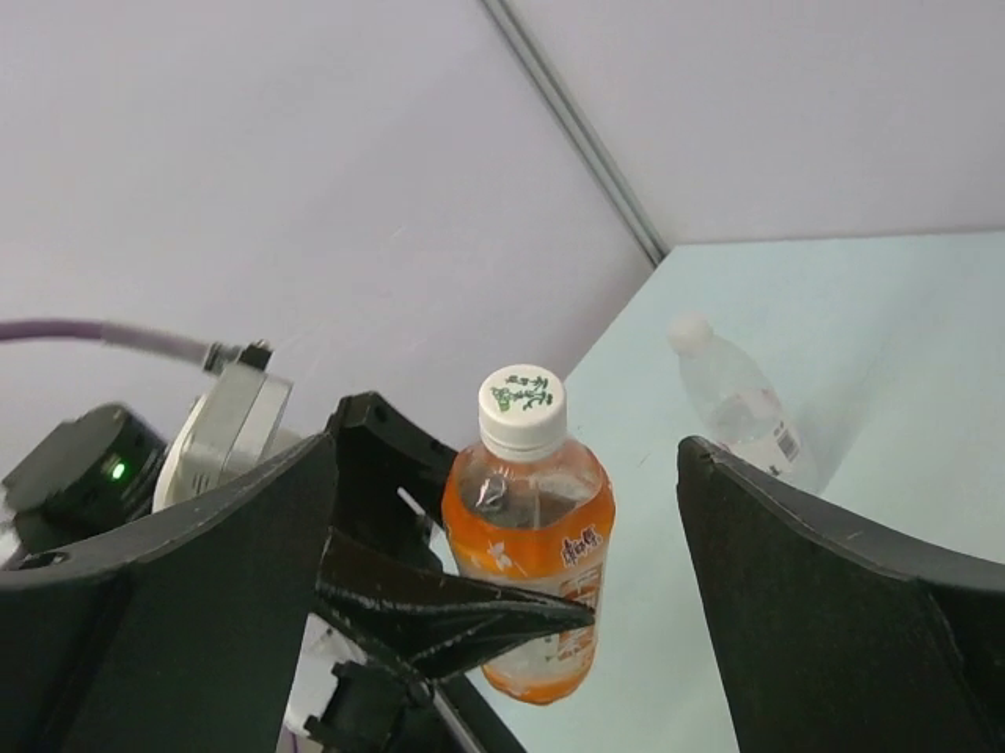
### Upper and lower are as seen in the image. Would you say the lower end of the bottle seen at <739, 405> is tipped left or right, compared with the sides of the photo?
right

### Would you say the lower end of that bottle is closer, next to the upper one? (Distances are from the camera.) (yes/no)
no

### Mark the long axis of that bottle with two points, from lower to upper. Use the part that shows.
<811, 494> and <672, 322>

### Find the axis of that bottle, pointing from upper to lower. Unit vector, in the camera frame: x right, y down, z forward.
x=0.67, y=0.66, z=0.34

